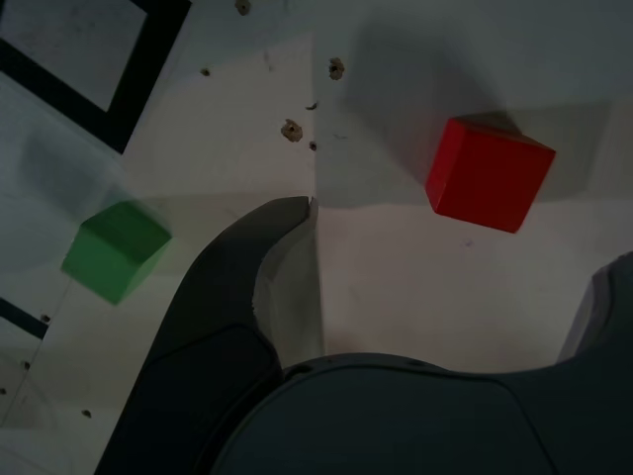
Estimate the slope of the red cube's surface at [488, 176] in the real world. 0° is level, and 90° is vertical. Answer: 1 degree
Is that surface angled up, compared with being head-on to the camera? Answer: no
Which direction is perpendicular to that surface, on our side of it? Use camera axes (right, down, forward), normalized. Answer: [-0.13, 0.41, -0.90]
